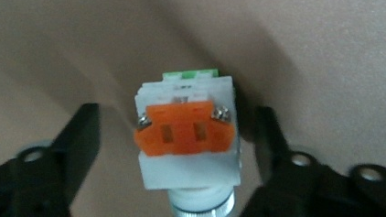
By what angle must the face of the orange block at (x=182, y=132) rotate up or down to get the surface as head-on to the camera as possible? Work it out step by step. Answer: Normal (right, down, forward): [-0.09, 0.48, -0.87]
Result: turn it 33° up
